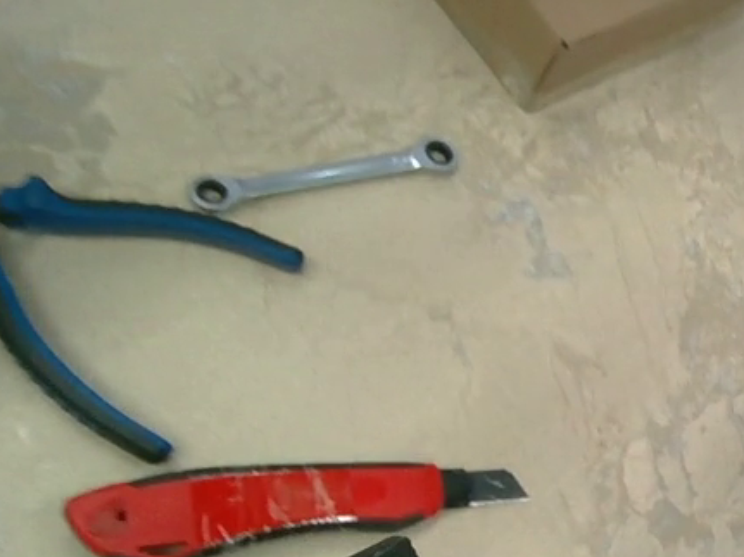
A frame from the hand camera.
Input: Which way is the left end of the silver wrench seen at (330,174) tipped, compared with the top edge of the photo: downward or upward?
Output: Downward
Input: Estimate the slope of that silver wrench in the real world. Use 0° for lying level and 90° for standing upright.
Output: 1°
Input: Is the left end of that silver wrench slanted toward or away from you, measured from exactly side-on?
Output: Toward me
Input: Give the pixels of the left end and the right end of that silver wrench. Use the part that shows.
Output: (190,199) and (455,152)
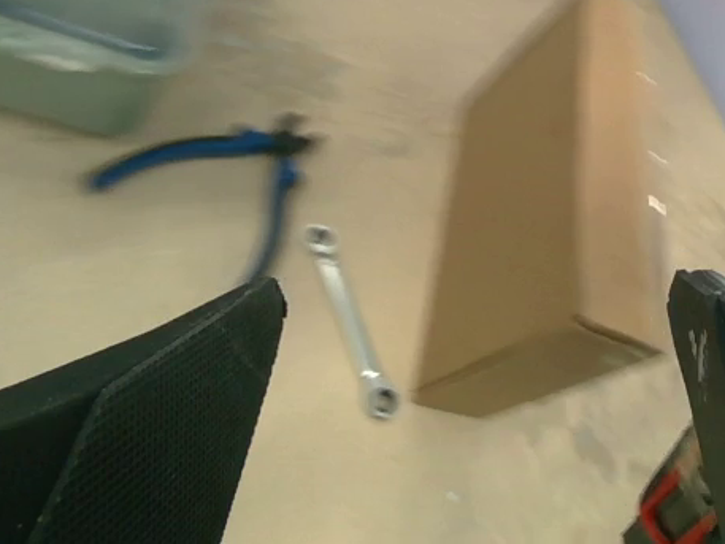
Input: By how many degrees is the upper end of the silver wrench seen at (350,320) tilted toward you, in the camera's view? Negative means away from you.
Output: -8
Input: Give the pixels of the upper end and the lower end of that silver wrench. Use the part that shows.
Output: (313,224) and (388,419)
